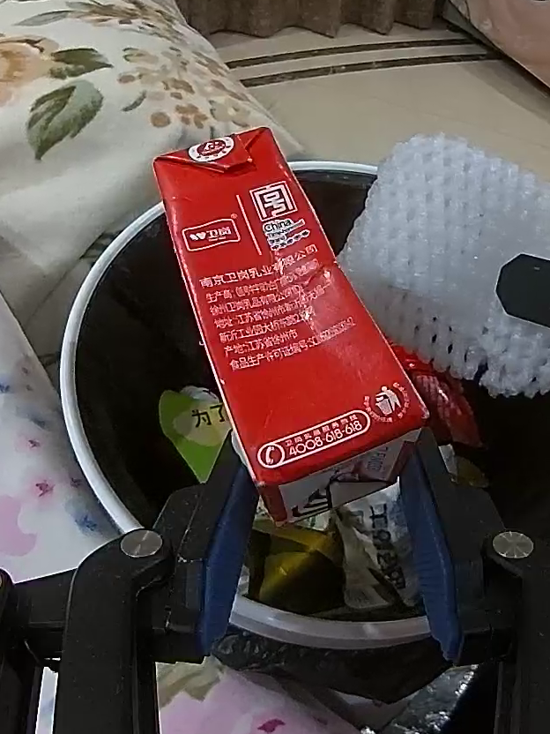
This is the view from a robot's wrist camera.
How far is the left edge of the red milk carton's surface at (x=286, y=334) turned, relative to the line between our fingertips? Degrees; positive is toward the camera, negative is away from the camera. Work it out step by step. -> Normal (right, down, forward): [-0.10, -0.44, -0.89]
Line between the fingertips: [1.00, 0.01, -0.08]
Result: -2
